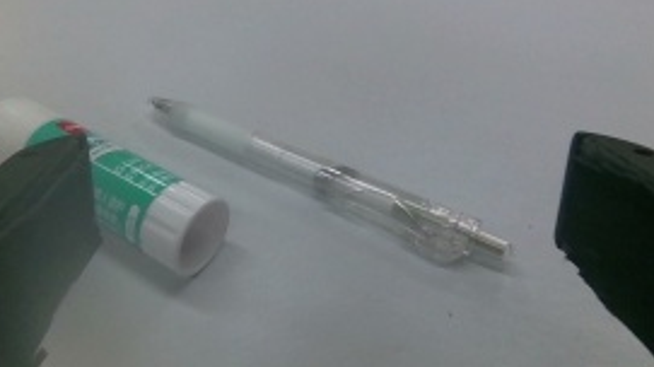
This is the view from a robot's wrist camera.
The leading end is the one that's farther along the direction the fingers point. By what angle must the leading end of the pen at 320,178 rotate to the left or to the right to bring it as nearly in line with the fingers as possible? Turn it 57° right
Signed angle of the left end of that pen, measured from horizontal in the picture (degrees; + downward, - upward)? -24
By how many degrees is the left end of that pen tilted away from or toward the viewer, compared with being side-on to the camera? 24° away
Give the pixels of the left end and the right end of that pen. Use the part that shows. 149,103 and 506,259
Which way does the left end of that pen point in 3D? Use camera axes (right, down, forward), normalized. (-0.86, -0.37, 0.34)
